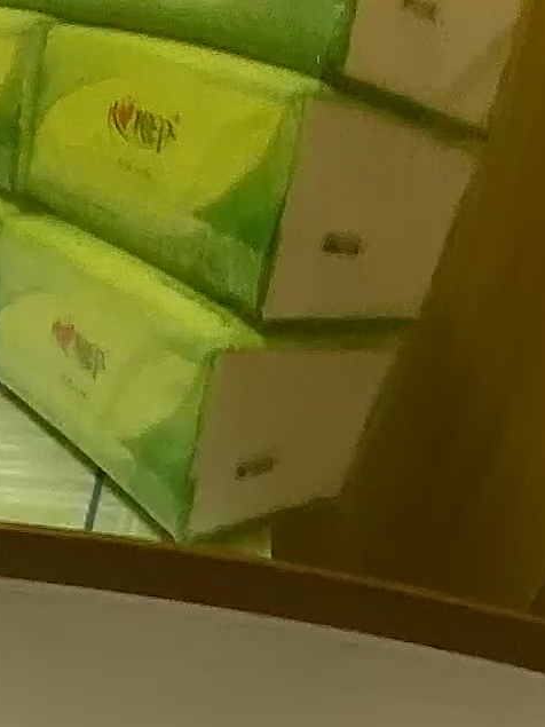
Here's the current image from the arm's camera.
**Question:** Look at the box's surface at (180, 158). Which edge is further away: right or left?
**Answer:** the left edge

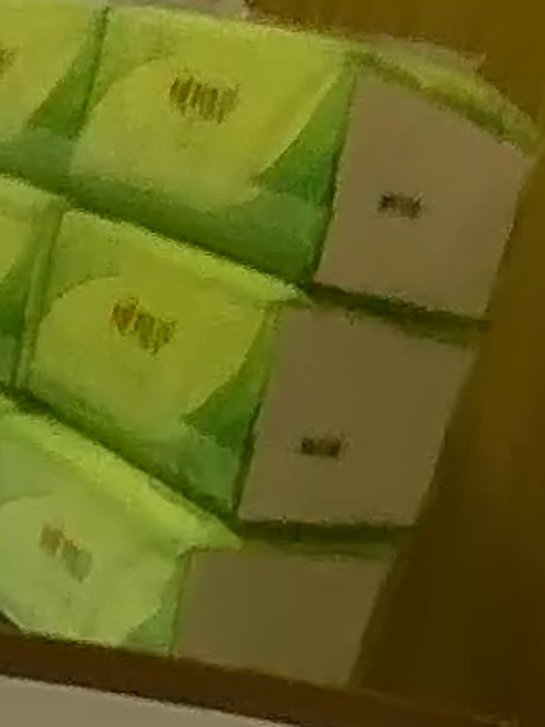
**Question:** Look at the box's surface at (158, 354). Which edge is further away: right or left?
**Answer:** the left edge

